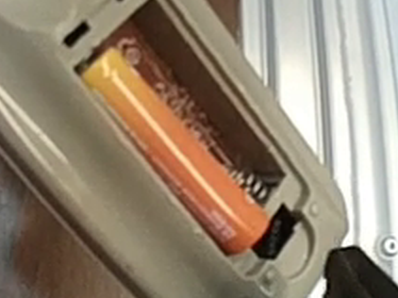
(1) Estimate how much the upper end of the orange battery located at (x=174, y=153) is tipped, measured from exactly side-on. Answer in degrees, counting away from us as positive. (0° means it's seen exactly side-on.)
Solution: -17
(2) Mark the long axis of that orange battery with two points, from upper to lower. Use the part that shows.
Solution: (x=96, y=60) and (x=255, y=244)
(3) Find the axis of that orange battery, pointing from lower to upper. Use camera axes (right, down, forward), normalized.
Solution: (-0.61, -0.73, -0.31)
